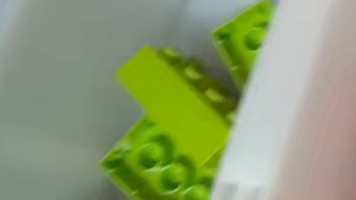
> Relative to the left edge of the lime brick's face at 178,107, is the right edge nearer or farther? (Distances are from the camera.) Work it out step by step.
Normal (right, down, forward): (-0.57, -0.22, -0.79)
Result: nearer
